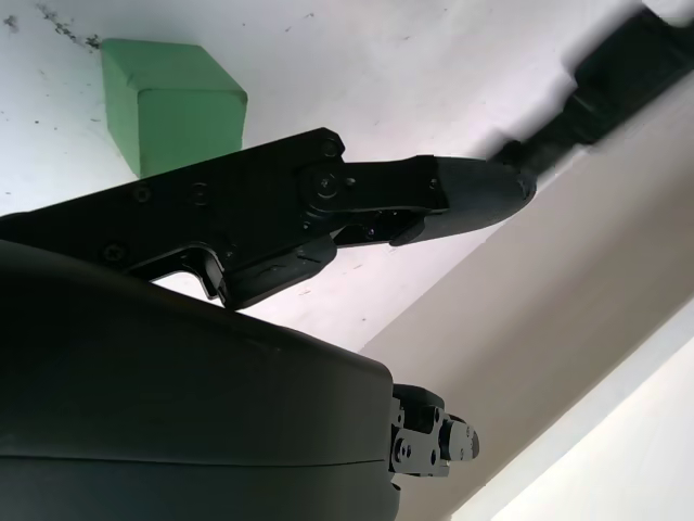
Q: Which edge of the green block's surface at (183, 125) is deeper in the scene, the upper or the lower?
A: the lower edge
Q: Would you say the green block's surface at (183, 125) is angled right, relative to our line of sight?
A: yes
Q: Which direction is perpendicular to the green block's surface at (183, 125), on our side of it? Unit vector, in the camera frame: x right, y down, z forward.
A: x=0.58, y=0.66, z=-0.48
